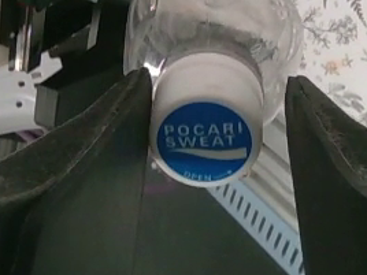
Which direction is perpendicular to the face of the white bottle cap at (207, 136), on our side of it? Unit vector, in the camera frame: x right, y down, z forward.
x=-0.10, y=0.45, z=-0.89
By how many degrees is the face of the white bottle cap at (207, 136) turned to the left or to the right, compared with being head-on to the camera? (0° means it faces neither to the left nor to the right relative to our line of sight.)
4 degrees left.
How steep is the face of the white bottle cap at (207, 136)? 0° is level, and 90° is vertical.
47 degrees.
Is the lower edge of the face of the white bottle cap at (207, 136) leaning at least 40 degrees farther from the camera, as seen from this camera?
Nope.
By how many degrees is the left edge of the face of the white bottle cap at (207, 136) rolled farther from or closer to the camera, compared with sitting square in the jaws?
1 degree farther.
